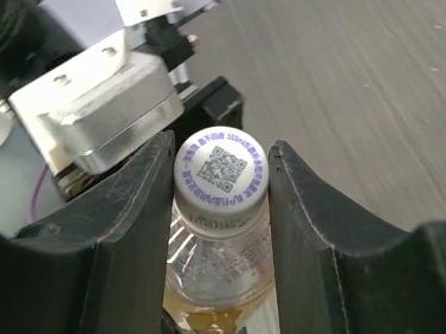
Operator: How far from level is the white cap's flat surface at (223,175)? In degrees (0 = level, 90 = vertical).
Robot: 32 deg.
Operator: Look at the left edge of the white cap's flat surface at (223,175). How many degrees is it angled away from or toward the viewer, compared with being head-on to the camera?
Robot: 1 deg toward the viewer.
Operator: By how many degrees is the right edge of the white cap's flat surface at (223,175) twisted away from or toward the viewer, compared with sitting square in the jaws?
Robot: 2 deg away from the viewer.
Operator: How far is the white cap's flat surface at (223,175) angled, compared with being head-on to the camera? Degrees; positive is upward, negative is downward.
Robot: 16
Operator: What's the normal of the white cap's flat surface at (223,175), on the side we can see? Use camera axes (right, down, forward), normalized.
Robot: x=0.02, y=-0.30, z=-0.95
